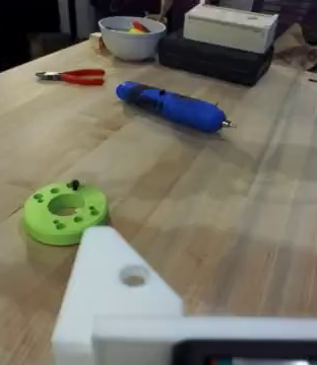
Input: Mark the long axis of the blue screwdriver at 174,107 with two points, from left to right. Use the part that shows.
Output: 116,88 and 230,126
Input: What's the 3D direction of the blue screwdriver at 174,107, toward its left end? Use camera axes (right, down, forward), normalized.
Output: [-0.80, -0.36, 0.47]
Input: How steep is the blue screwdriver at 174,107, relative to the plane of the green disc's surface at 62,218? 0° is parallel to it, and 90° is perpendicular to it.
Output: 2°.
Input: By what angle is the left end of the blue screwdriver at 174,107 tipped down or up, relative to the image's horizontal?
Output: 18° up.
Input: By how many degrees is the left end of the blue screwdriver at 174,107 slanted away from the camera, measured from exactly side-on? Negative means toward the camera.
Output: 31
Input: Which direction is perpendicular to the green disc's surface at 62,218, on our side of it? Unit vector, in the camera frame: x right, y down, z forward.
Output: [0.05, -0.80, -0.59]
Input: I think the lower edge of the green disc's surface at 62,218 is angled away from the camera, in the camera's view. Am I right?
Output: No.
